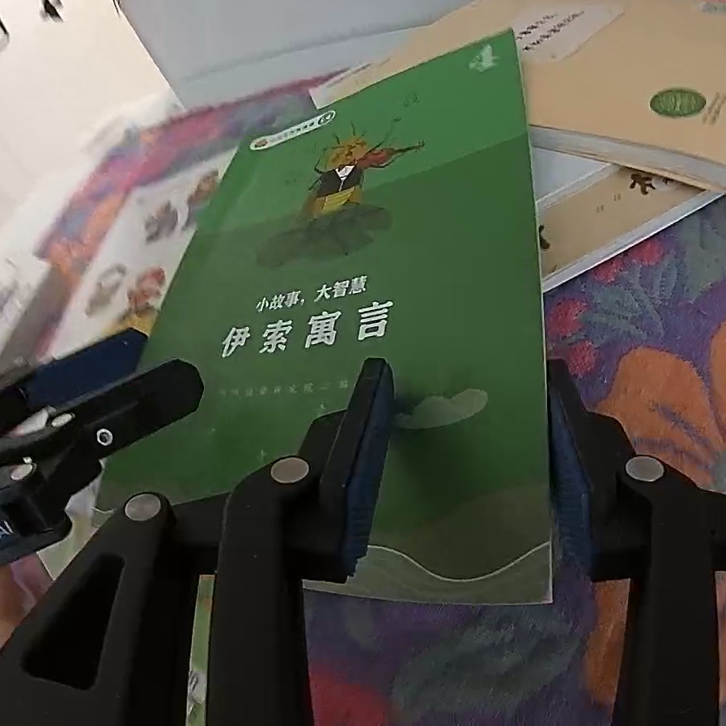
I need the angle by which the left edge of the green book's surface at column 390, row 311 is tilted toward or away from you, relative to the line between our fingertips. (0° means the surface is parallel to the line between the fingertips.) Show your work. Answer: Normal (right, down, forward): [-0.50, -0.42, -0.76]
Line between the fingertips: [0.98, 0.02, -0.18]
Result: Away by 21 degrees
